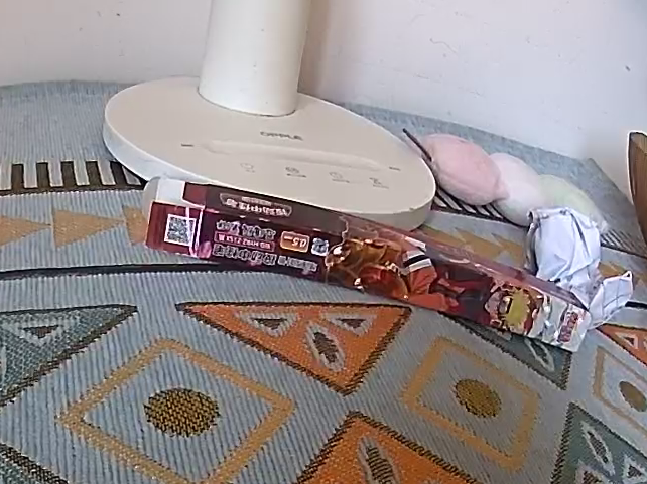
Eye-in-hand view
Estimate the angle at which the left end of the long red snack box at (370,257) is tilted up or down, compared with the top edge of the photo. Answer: Up by 15°
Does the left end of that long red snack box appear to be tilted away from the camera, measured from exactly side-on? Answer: Nope
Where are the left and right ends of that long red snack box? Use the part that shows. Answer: (144,210) and (587,332)
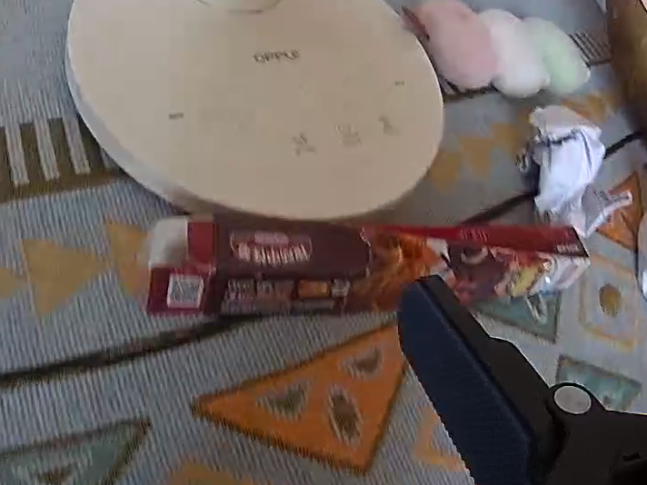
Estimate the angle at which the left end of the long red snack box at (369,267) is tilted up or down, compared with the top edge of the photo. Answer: Down by 2°
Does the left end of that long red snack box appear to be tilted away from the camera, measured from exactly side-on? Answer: Nope
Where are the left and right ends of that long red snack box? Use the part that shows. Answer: (145,268) and (589,249)
